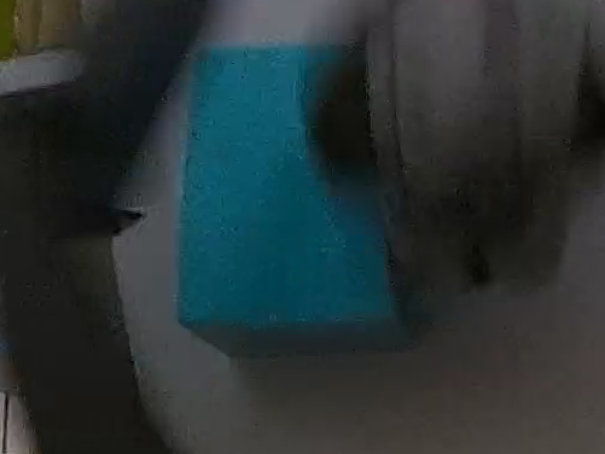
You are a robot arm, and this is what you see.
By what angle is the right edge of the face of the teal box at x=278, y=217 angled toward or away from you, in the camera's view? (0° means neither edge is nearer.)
13 degrees toward me.
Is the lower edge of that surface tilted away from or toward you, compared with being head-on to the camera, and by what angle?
22 degrees toward me.
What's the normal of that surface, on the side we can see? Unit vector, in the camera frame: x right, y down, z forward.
x=-0.19, y=-0.35, z=-0.92
